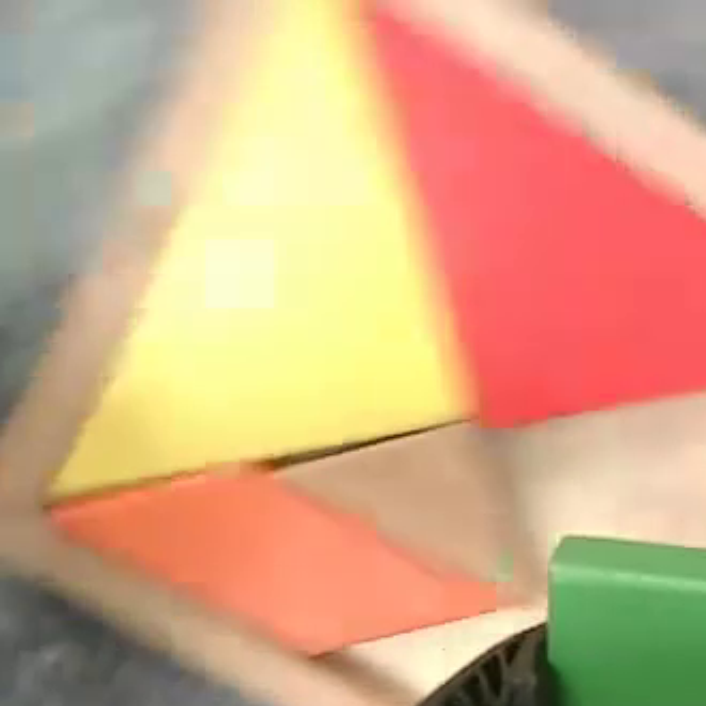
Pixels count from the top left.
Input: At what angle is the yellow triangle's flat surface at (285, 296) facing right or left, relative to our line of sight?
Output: 22° left
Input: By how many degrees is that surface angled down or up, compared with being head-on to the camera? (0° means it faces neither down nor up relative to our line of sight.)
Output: 3° down
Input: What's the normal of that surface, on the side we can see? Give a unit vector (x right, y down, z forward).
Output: (-0.32, 0.10, -0.94)
